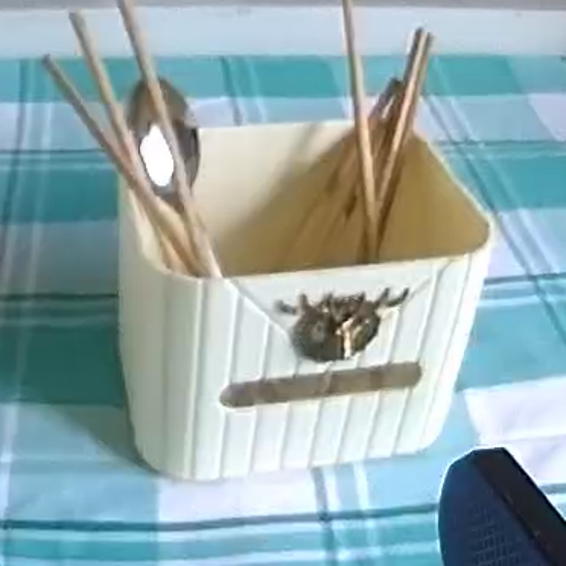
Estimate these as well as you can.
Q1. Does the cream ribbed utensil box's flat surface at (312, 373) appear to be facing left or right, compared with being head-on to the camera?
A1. right

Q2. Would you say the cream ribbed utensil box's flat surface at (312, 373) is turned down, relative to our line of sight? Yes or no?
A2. yes

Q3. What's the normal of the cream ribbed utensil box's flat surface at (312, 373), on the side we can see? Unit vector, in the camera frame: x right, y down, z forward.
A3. x=0.25, y=0.61, z=-0.75

